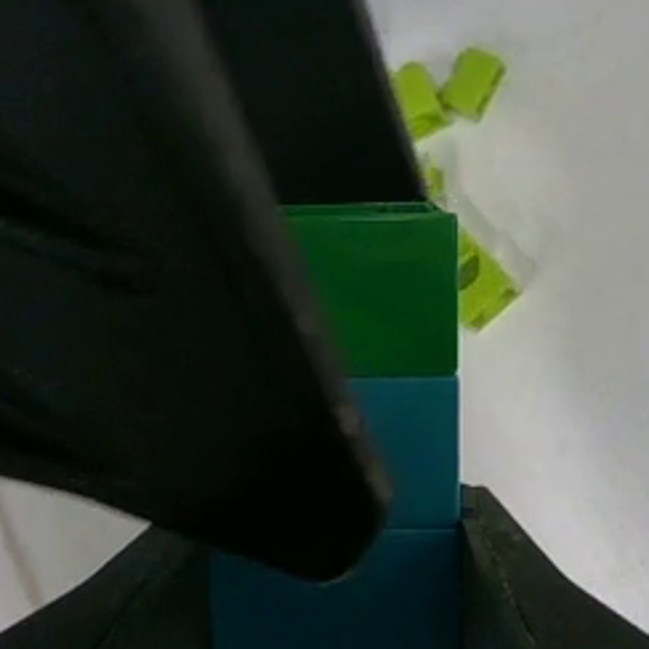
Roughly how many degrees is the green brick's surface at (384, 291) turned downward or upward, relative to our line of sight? down by 6 deg
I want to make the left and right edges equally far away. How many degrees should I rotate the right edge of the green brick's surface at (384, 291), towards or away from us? 0 deg
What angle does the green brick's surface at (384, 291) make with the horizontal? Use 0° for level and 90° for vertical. 22 deg
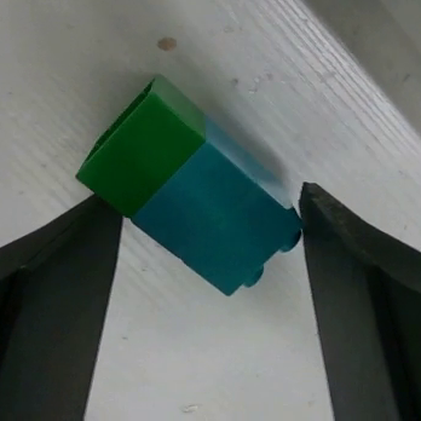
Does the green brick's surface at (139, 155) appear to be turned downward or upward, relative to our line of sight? down
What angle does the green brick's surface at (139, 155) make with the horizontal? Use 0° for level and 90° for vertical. 0 deg
